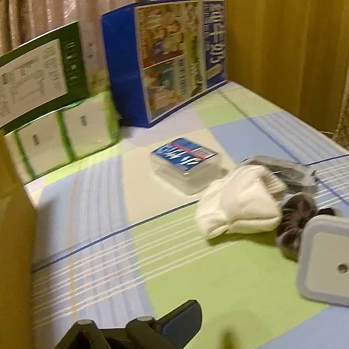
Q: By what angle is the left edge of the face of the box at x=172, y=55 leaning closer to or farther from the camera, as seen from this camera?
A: Closer by 49°
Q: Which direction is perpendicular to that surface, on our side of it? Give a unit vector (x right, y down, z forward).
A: (0.77, 0.19, -0.61)
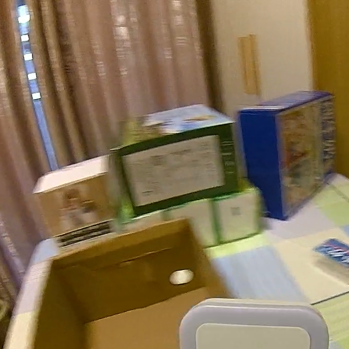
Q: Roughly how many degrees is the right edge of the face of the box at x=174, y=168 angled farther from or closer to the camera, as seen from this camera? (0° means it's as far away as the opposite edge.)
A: Farther by 7°
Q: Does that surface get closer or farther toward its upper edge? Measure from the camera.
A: Closer
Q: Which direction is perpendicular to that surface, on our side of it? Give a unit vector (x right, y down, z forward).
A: (0.13, 0.28, -0.95)
